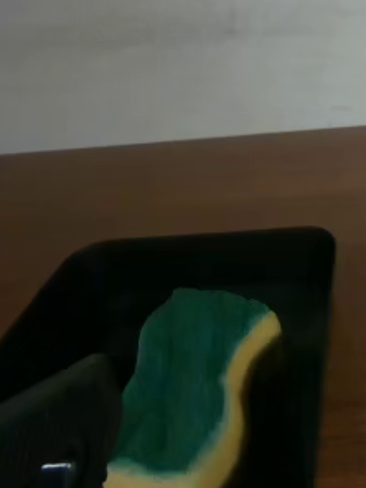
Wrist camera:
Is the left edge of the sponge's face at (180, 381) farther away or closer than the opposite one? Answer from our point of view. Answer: farther away
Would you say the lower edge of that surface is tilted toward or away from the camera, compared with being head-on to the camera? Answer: toward the camera
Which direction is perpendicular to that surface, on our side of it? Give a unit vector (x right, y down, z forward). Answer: (-0.25, -0.80, -0.55)
